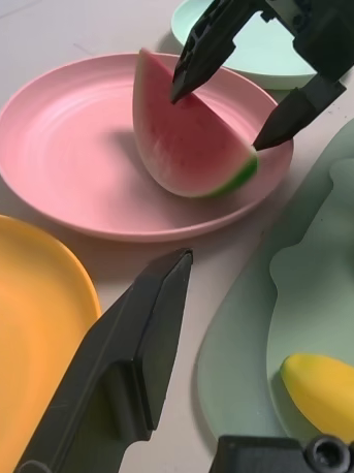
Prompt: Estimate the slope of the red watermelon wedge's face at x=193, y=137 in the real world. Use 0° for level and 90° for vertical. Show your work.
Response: Normal (right, down, forward): x=-0.62, y=0.12, z=-0.78
Up: x=-0.12, y=-0.64, z=-0.76
Result: 54°

